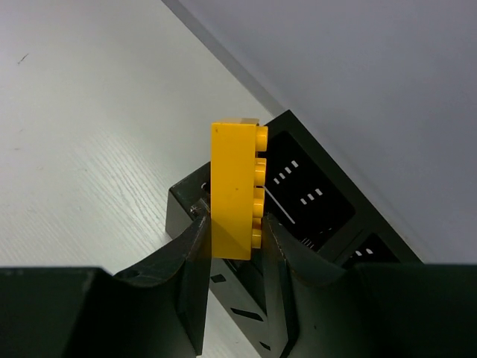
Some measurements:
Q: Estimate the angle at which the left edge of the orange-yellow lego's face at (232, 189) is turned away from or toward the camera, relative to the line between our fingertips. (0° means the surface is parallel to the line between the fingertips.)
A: 7 degrees away from the camera.
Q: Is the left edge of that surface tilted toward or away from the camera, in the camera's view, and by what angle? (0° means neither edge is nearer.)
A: 9 degrees away from the camera.
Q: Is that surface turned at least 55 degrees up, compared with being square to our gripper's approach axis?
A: No.
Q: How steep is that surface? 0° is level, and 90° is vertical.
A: 41 degrees.
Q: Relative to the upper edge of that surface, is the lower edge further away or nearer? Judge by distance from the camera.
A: Further away.
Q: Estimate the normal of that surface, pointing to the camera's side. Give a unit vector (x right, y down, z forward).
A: (-0.13, 0.23, -0.96)
